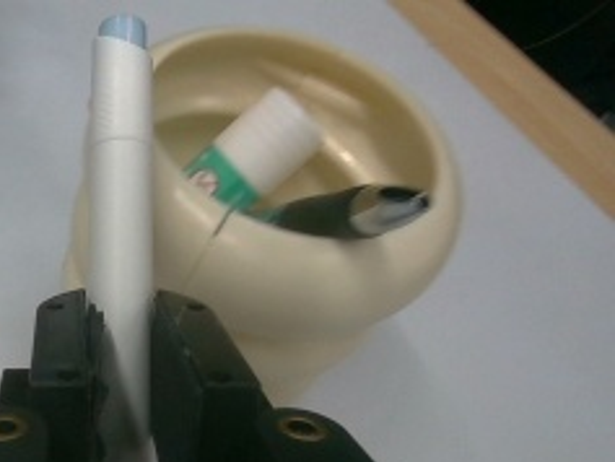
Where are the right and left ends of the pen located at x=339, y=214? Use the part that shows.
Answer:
x=429, y=206 and x=258, y=221
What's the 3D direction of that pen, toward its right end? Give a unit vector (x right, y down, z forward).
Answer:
x=0.62, y=-0.02, z=-0.79
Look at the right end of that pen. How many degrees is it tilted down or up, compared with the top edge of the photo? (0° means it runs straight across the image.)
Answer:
up by 5 degrees
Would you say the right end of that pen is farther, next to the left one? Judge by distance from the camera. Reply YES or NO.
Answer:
NO
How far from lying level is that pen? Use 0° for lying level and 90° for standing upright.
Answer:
52 degrees
